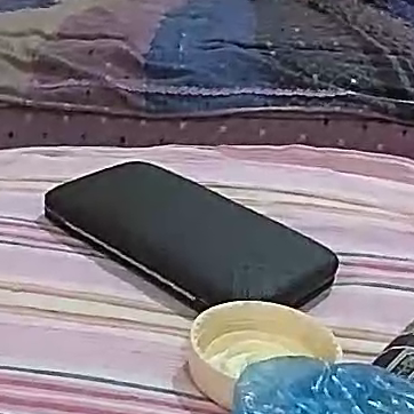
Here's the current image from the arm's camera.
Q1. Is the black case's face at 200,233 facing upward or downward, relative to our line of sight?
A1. upward

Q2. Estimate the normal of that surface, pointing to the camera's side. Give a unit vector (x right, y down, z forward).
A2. [0.07, -0.87, -0.48]

